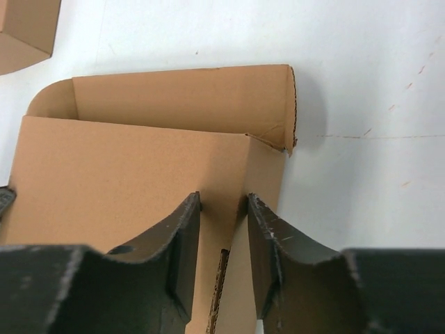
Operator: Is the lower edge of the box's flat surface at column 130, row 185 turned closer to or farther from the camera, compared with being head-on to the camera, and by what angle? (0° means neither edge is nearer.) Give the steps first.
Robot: Normal (right, down, forward): x=-0.51, y=-0.12, z=-0.85
Result: 6° closer to the camera.
